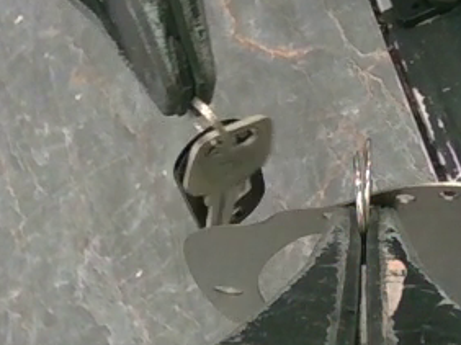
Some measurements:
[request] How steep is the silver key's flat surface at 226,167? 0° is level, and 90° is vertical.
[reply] 89 degrees
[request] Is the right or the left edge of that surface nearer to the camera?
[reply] left
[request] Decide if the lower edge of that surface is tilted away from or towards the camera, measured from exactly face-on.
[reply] away
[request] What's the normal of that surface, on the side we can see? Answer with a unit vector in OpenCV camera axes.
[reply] (0.49, 0.62, -0.61)
